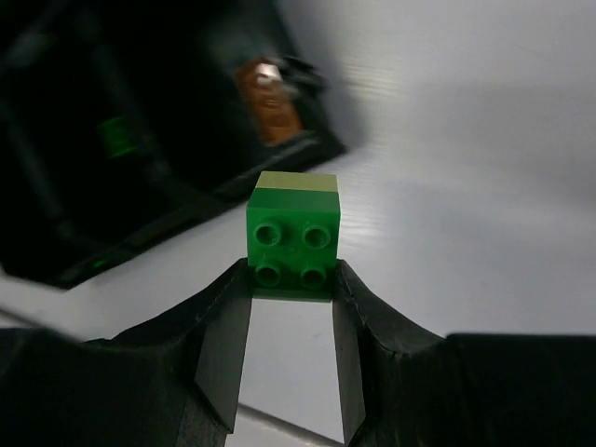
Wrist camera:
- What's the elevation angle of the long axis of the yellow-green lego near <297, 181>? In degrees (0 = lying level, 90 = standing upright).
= 17°
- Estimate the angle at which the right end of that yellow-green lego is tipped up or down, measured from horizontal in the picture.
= Down by 3°
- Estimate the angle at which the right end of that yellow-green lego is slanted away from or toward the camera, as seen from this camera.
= Toward by 3°
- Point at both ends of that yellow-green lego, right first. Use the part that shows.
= <338, 184> and <256, 179>
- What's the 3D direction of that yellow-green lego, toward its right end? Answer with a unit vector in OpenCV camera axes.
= x=1.00, y=0.06, z=-0.04
